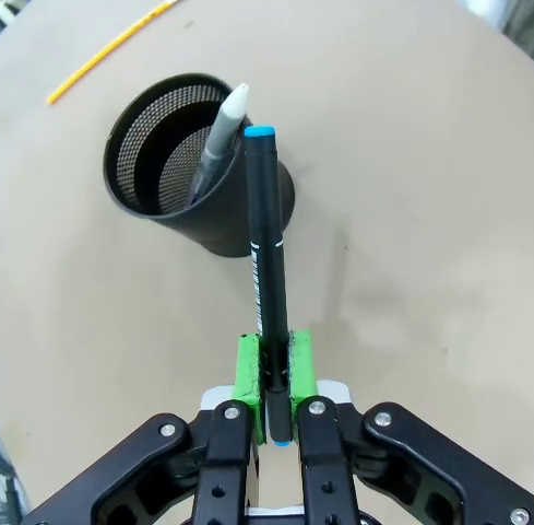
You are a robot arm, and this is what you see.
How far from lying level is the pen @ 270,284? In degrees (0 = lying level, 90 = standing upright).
31 degrees

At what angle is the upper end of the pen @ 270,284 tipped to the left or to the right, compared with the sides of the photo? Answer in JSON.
{"direction": "left", "degrees": 3}

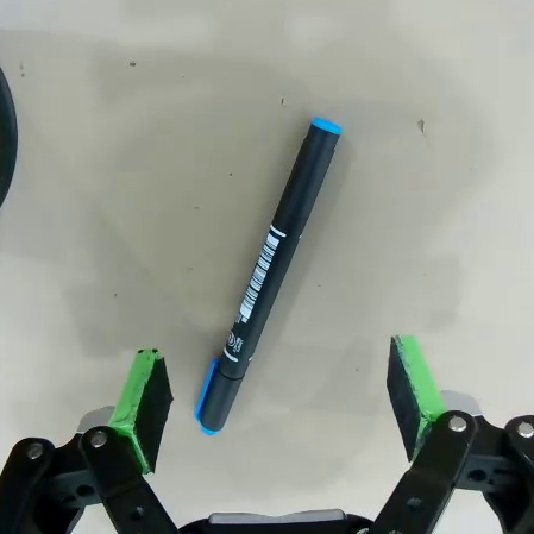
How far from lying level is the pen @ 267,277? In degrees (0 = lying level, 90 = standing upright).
0 degrees

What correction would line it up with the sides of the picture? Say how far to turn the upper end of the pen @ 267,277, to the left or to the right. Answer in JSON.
{"turn": "left", "degrees": 22}

